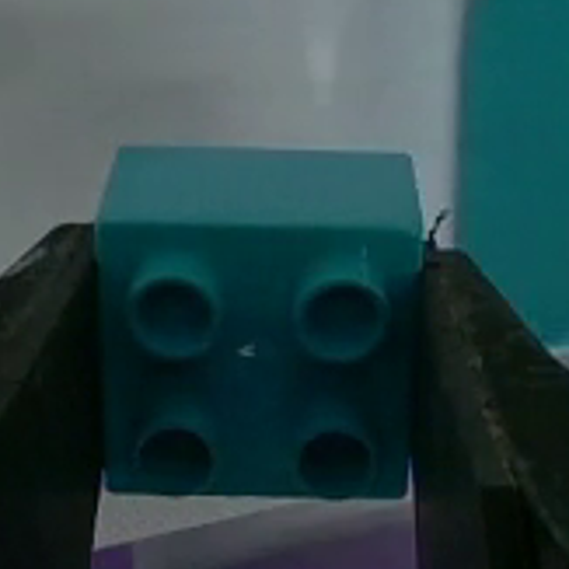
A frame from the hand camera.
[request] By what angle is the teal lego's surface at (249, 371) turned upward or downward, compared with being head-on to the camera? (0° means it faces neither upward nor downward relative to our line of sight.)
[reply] Down by 26 degrees
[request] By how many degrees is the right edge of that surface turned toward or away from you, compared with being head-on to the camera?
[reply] Toward by 3 degrees
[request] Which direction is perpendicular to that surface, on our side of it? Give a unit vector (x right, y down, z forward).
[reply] [-0.03, 0.39, -0.92]
